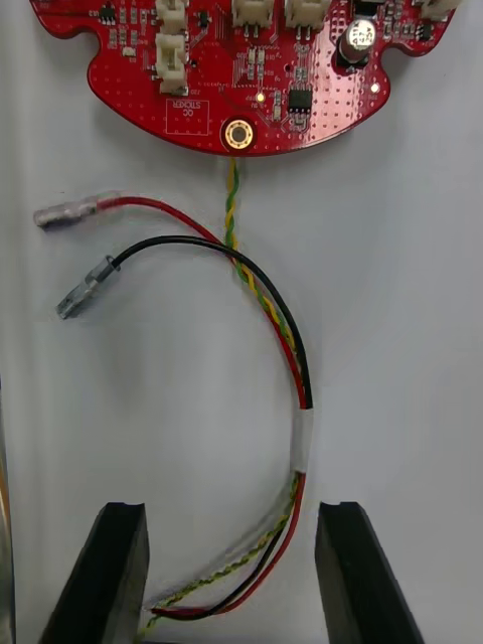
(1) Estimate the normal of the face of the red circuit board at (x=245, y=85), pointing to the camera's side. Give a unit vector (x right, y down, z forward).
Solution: (0.05, 0.19, -0.98)
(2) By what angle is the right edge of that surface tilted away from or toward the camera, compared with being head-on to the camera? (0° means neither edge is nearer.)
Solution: 4° away.
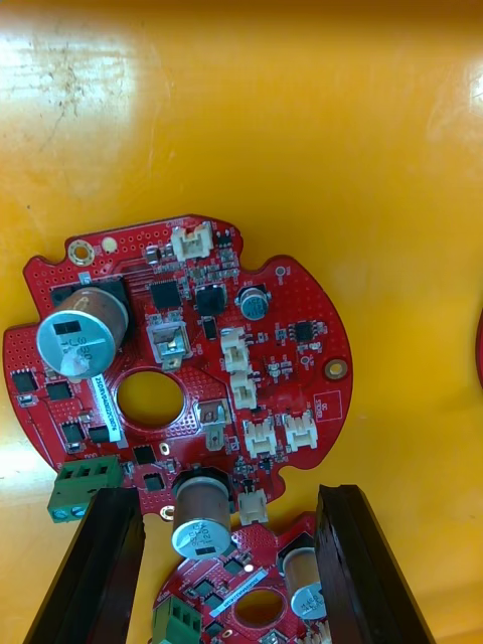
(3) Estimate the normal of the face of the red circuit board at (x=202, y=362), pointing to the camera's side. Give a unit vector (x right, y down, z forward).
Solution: (0.06, 0.41, -0.91)
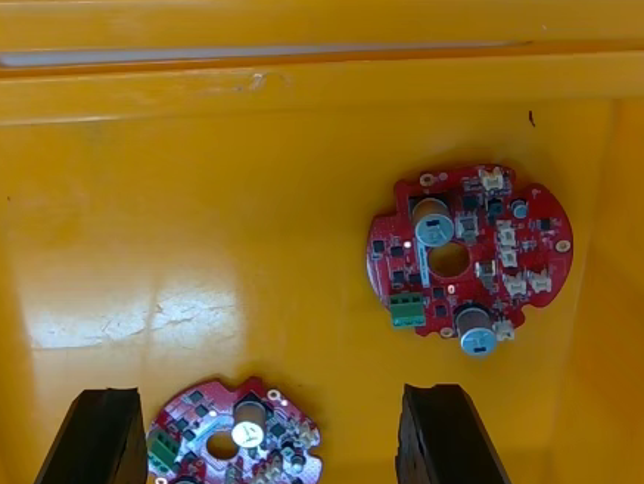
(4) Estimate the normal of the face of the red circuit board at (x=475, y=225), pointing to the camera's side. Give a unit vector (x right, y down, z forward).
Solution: (-0.03, 0.56, -0.83)
